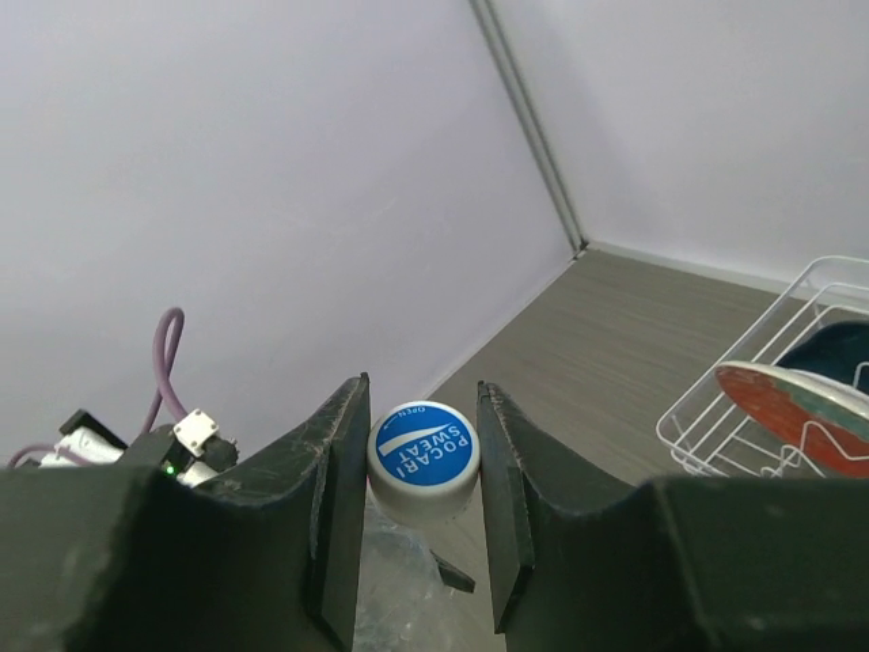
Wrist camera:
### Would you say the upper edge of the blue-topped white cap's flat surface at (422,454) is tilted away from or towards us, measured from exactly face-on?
away

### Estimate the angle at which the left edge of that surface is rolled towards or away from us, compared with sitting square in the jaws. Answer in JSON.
{"direction": "towards", "degrees": 3}

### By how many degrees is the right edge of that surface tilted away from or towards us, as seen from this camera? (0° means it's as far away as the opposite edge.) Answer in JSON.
{"direction": "away", "degrees": 2}

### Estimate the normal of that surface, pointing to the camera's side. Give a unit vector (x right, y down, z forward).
[0.05, -0.70, -0.71]

